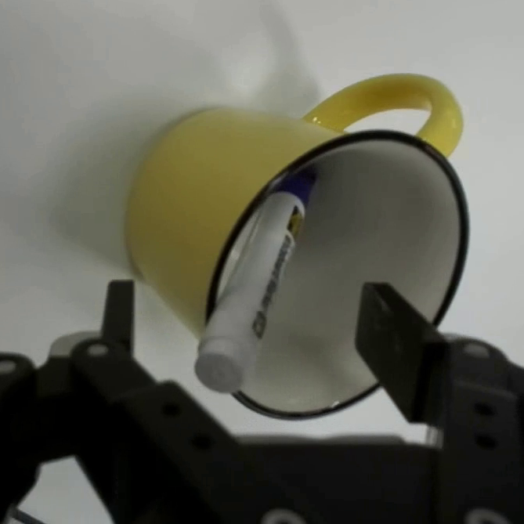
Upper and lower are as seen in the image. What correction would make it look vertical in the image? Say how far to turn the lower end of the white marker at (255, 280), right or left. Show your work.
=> Ends: lower (211, 389); upper (300, 170)
Result: turn it 22° right
